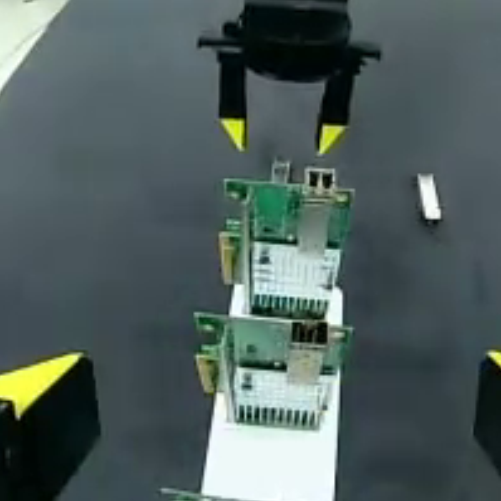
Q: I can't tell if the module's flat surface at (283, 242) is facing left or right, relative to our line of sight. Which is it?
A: left
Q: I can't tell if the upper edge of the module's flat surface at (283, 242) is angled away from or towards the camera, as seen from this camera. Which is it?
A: towards
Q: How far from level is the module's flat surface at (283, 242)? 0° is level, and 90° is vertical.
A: 88°
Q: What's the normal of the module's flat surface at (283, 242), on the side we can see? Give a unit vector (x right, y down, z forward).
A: [-0.21, 0.78, -0.59]
